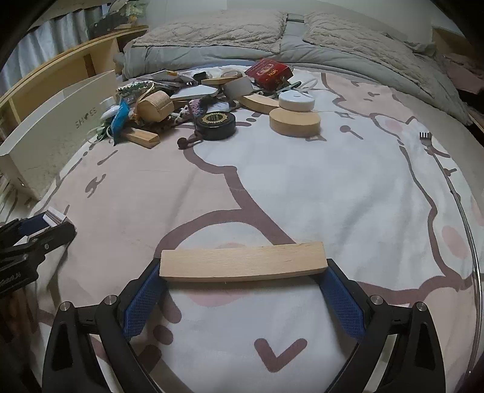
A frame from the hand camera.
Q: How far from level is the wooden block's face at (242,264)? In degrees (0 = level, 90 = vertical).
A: 5 deg
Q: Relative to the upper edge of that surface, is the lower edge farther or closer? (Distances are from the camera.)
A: closer
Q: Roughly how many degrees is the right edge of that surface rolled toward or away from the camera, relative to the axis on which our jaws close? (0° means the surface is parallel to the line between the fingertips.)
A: 1 deg toward
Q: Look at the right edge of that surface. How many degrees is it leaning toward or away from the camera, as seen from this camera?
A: 2 deg toward
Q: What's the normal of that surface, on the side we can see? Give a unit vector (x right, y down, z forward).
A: (-0.03, -0.58, -0.81)
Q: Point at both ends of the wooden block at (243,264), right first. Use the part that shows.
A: (326,255) and (159,265)
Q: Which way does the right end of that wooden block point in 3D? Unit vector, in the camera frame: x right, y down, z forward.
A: (1.00, -0.06, 0.01)
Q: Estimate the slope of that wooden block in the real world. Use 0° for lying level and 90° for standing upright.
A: 2 deg
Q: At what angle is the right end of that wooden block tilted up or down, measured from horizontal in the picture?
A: 3 deg up
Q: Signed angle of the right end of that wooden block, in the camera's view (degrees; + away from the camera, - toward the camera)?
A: 0
